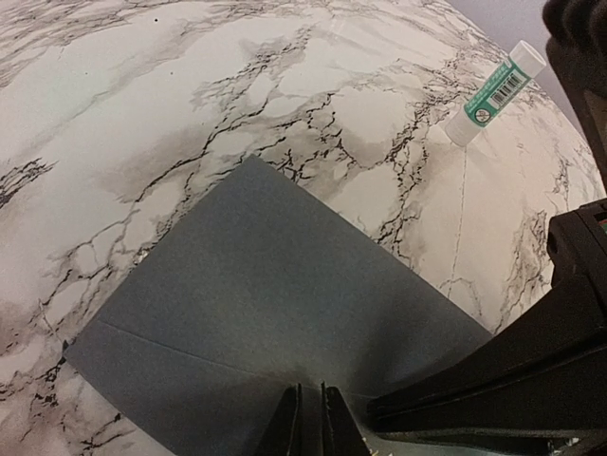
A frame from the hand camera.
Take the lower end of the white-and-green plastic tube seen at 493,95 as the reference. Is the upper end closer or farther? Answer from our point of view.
Closer.

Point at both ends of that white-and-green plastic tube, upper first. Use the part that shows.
536,50 and 451,139

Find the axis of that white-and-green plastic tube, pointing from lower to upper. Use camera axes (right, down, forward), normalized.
x=0.28, y=-0.42, z=-0.86

